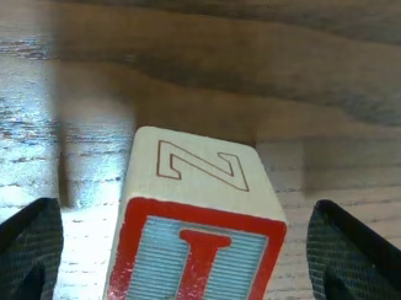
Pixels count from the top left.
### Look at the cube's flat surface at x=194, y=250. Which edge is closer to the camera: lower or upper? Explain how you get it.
Normal (right, down, forward): [0.10, 0.39, -0.92]
Result: upper

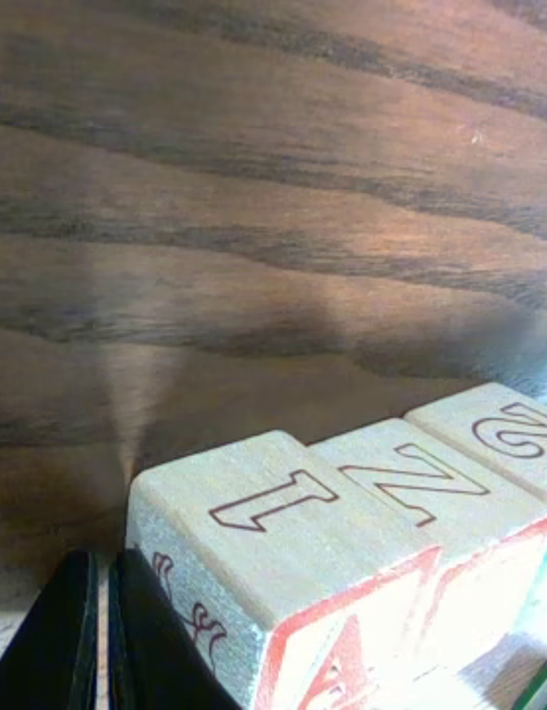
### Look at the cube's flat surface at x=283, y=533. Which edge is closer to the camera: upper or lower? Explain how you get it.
Normal (right, down, forward): [0.18, -0.87, -0.45]
Result: lower

